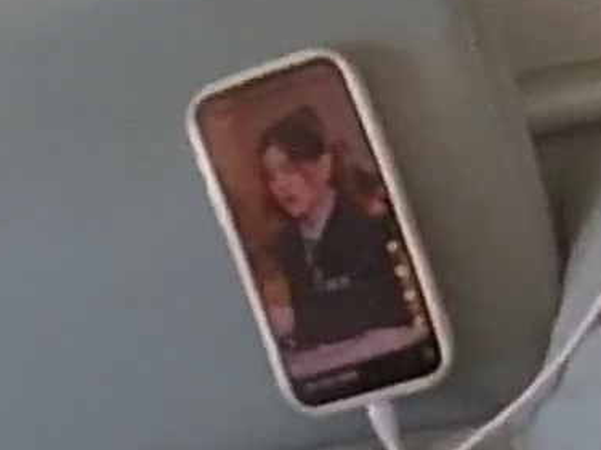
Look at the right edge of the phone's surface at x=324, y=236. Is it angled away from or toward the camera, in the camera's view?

Toward

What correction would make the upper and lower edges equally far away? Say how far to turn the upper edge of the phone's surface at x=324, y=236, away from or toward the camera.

0 degrees

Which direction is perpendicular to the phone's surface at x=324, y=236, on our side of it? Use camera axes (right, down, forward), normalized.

x=-0.22, y=0.00, z=-0.98

